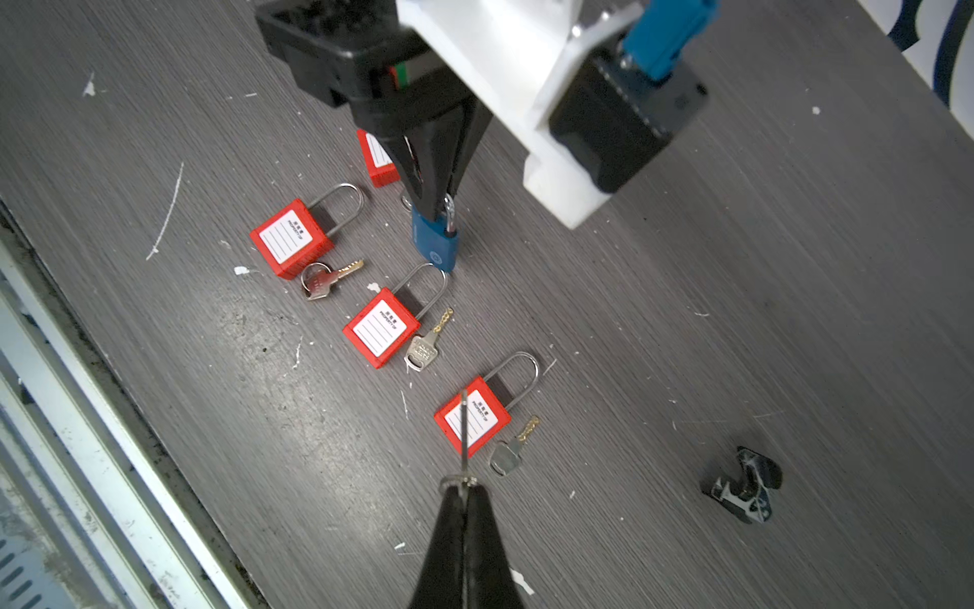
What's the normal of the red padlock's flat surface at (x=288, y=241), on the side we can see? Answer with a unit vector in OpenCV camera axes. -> [0.11, -0.10, -0.99]
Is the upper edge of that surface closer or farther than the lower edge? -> farther
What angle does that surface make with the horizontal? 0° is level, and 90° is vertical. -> 1 deg
